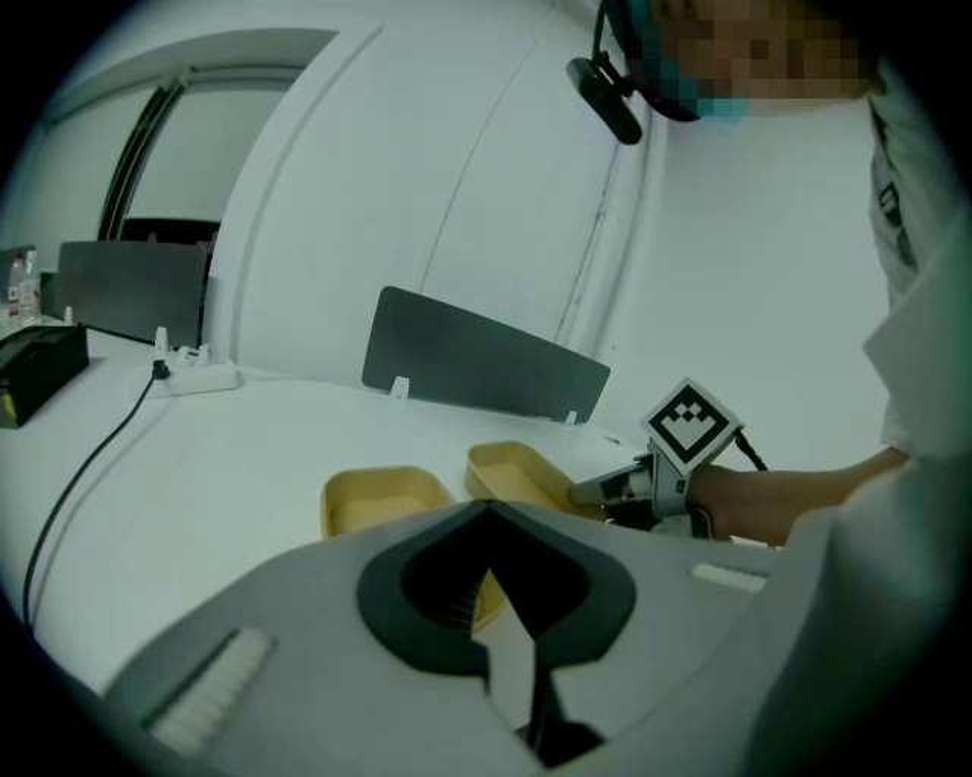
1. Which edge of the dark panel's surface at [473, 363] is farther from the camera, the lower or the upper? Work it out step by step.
Normal (right, down, forward): x=0.37, y=0.38, z=-0.85
Result: lower
